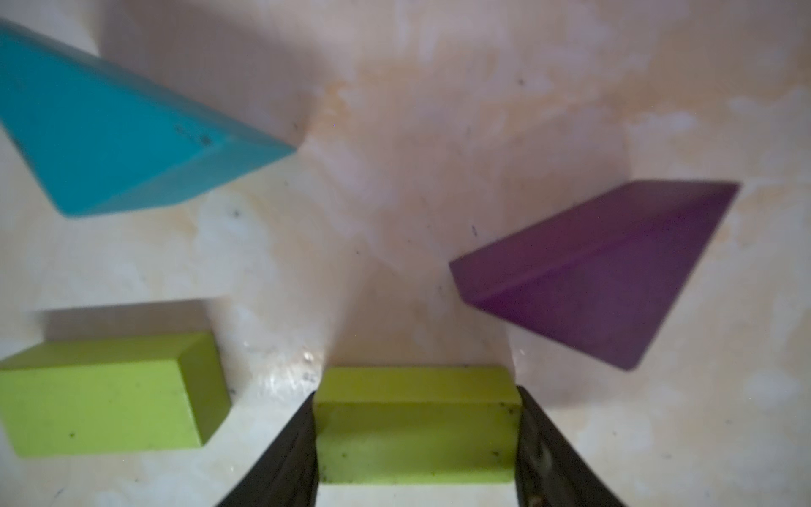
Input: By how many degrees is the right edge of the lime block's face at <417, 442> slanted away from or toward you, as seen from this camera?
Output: Away from me by 4°
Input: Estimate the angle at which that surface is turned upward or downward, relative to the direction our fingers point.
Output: Upward by 16°
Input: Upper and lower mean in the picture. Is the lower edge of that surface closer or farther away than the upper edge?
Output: Farther away
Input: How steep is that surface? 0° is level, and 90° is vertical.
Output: 4°
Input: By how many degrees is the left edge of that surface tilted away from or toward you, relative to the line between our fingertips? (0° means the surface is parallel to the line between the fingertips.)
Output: Toward me by 2°
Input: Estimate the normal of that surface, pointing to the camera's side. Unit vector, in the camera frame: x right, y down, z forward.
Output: (0.02, 0.19, -0.98)
